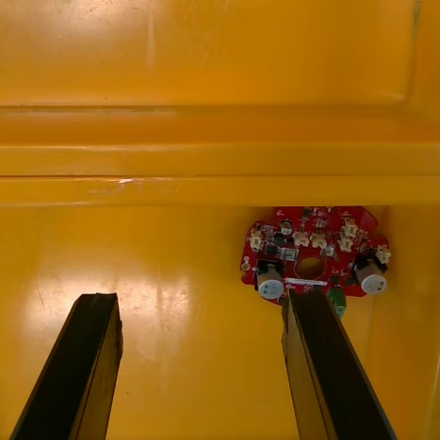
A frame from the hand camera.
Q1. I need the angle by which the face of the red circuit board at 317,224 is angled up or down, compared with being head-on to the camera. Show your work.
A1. Normal (right, down, forward): (0.01, 0.59, -0.81)
Result: 37 degrees down

